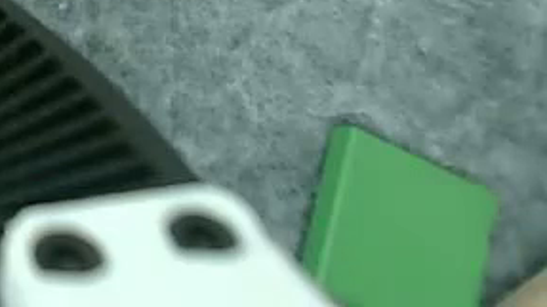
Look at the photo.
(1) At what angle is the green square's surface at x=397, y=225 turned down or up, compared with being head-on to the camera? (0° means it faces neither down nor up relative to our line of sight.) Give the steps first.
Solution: Normal (right, down, forward): [0.42, -0.06, -0.90]
Result: Up by 1 deg.
